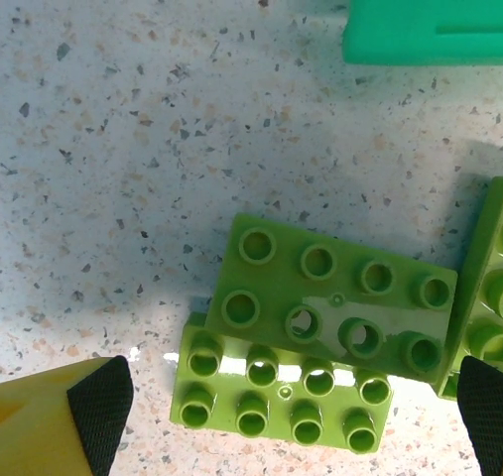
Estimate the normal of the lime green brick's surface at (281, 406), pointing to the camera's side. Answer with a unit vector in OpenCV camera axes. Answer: (-0.08, 0.17, -0.98)
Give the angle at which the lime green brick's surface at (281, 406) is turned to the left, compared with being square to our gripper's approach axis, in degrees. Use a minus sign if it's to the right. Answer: -2
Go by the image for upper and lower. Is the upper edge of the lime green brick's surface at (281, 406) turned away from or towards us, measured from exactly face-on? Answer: towards
